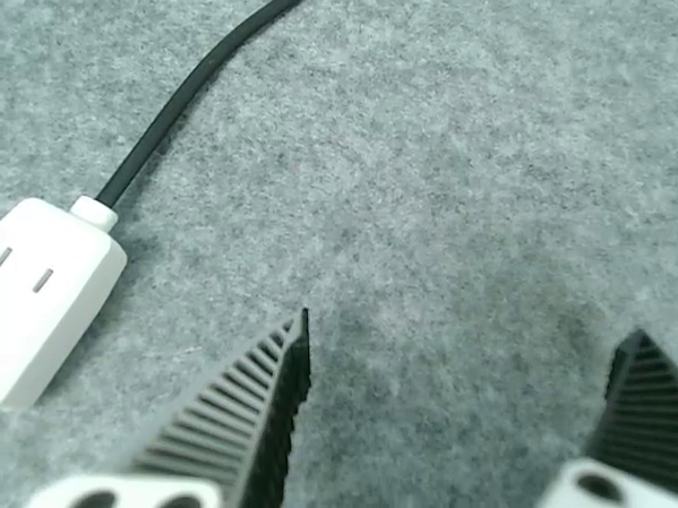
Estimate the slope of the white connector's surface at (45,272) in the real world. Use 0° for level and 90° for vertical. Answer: 2 deg
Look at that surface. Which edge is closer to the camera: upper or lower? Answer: Lower
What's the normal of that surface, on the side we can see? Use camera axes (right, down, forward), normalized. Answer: x=0.14, y=-0.31, z=-0.94
